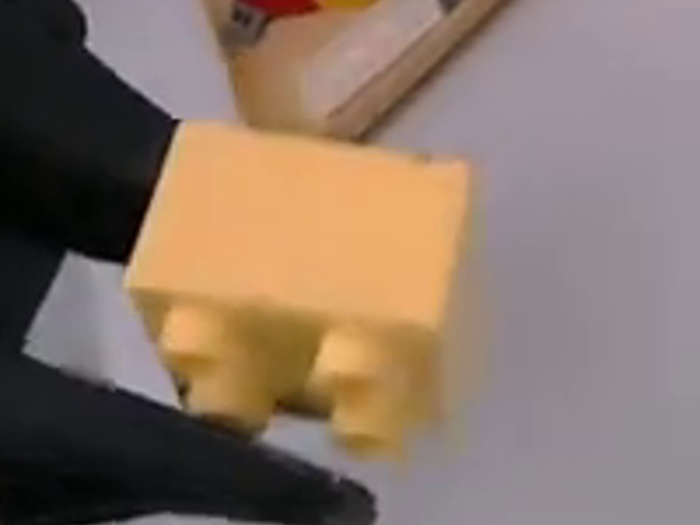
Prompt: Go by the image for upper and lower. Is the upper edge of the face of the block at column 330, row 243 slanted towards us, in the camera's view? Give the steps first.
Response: Normal (right, down, forward): [-0.11, -0.41, -0.90]
Result: nope

